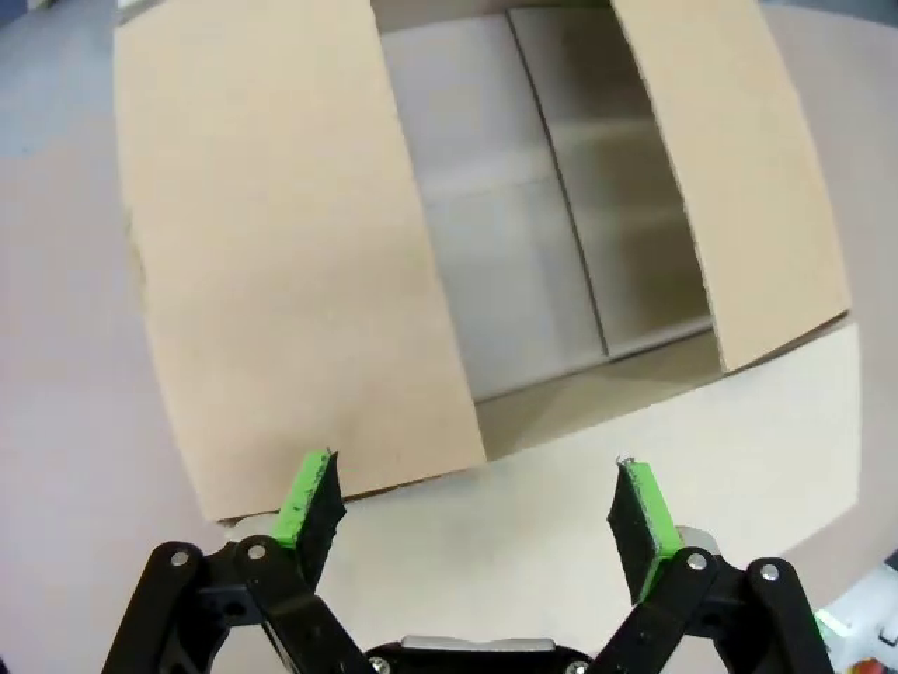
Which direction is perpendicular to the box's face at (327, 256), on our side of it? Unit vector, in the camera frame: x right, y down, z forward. [0.08, 0.07, -0.99]
